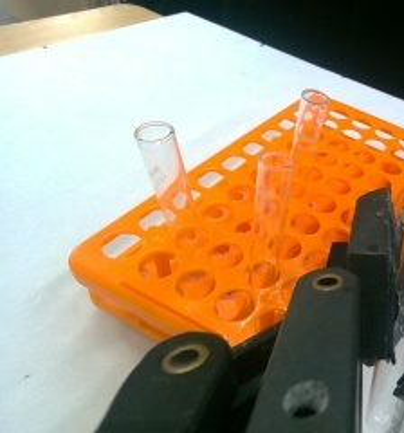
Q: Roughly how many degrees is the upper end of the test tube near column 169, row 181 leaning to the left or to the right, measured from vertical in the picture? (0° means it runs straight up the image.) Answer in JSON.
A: {"direction": "left", "degrees": 18}
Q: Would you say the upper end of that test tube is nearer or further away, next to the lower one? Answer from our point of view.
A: Nearer.
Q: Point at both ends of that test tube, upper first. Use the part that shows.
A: column 151, row 122 and column 187, row 237
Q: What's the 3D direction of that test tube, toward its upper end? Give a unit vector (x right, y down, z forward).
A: [-0.13, -0.56, -0.82]
